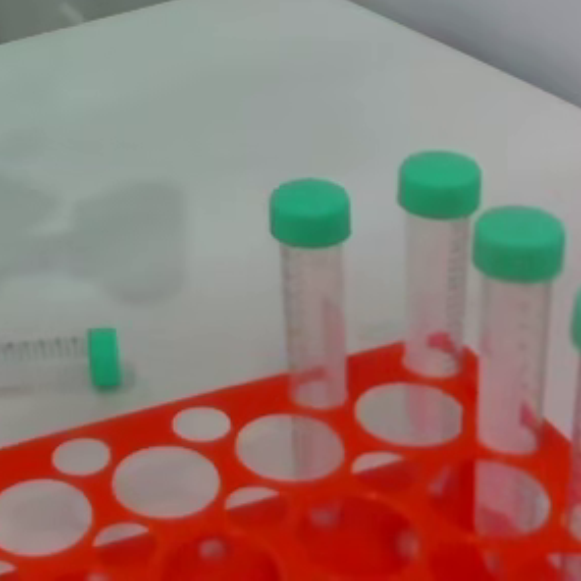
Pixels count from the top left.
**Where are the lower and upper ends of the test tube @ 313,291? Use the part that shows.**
320,406 and 307,180

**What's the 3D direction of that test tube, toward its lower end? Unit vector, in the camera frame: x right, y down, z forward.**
x=0.03, y=0.73, z=0.68

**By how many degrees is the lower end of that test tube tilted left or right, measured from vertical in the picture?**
3° right

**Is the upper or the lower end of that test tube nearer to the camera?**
upper

